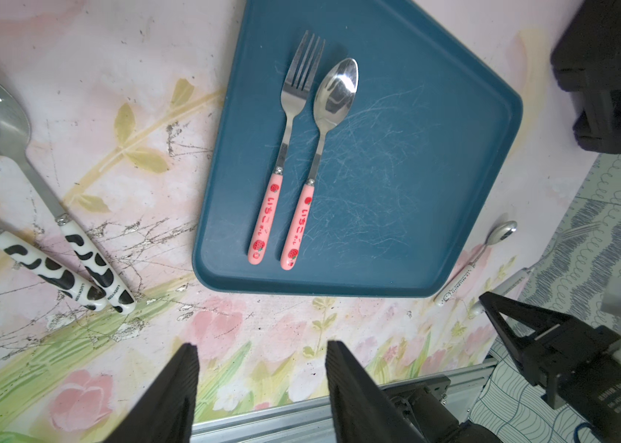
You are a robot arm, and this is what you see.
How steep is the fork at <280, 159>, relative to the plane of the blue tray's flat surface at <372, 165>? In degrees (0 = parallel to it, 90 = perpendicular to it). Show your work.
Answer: Ends: lower <254, 264>; upper <311, 31>
Axis, upper to lower (right, down, forward): [-0.28, 0.95, 0.14]
Other normal: [0.52, 0.35, -0.78]
Result: 4°.
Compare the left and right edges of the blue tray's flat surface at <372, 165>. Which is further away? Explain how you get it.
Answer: Normal (right, down, forward): [0.52, 0.35, -0.78]
Result: Right.
